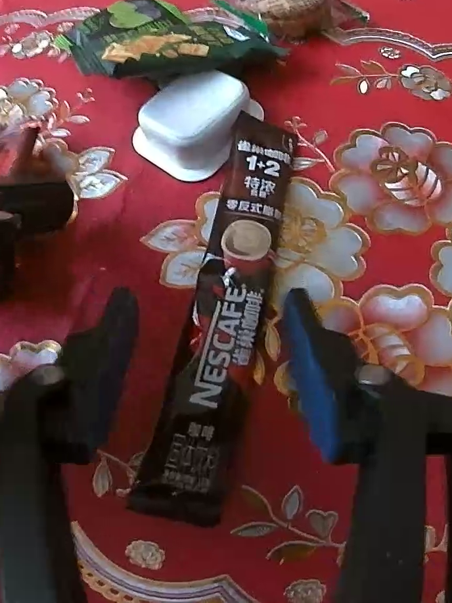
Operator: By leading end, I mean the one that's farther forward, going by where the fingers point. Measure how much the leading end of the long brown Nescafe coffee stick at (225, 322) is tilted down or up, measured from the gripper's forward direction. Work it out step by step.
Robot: Ends: upper (269, 117); lower (174, 522)
Axis, lower to upper (right, down, forward): x=0.21, y=-0.94, z=0.28
Fingers: x=-0.04, y=-0.51, z=0.86
Result: 44° up
